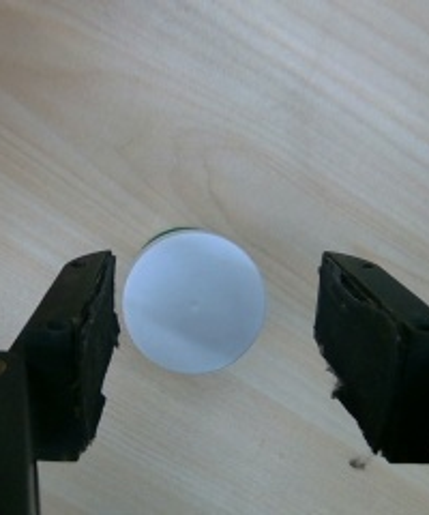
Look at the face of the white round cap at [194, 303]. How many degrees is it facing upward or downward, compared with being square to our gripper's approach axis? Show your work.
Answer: Normal (right, down, forward): (0.01, 0.04, -1.00)
Fingers: (-0.08, -0.31, 0.95)
Result: 16° up.
